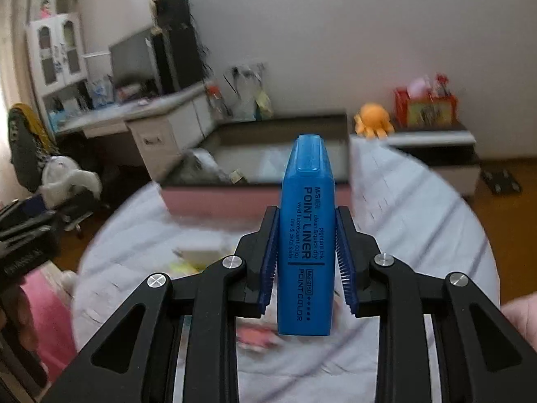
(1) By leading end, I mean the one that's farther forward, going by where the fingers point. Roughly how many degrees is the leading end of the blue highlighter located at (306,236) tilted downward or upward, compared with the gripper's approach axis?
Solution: Up by 41°.
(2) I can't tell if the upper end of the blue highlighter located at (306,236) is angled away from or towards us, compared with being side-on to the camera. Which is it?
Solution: Away.
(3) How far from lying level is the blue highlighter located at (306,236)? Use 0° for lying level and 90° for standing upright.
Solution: 28°.
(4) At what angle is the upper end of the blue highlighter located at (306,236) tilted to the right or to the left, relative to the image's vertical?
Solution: 0°.
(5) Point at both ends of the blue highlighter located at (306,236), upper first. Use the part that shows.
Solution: (306,134) and (306,335)
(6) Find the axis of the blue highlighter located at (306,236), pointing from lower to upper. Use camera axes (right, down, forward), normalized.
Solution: [0.07, -0.92, 0.38]
